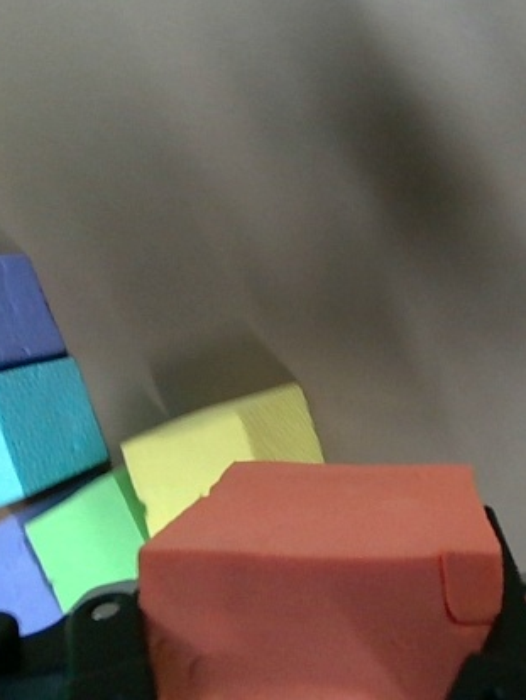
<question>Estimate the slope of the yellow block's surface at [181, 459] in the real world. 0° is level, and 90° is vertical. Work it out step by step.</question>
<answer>Normal (right, down, forward): [-0.51, -0.07, -0.86]
Up: [-0.47, 0.13, -0.87]
Result: 12 degrees</answer>
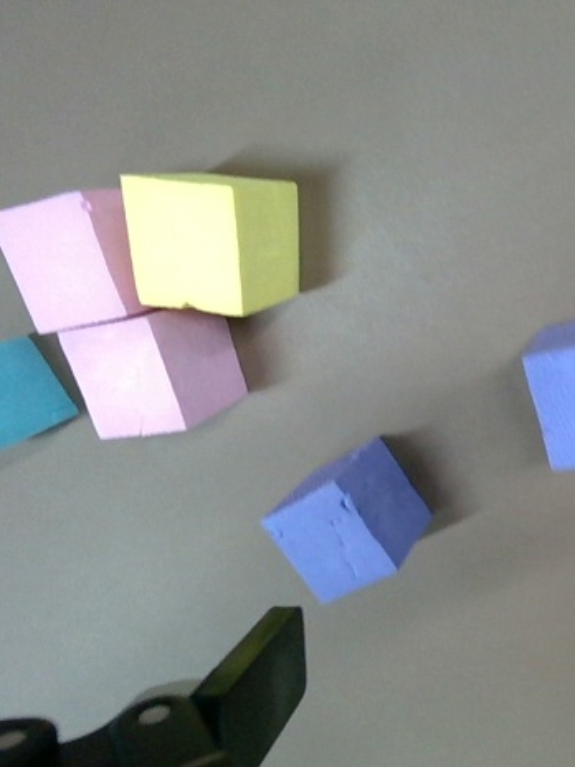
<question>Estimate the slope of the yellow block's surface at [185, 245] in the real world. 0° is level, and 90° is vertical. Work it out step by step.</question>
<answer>Normal (right, down, forward): [-0.50, 0.32, -0.81]
Up: [-0.50, 0.31, -0.81]
Result: 1 degree</answer>
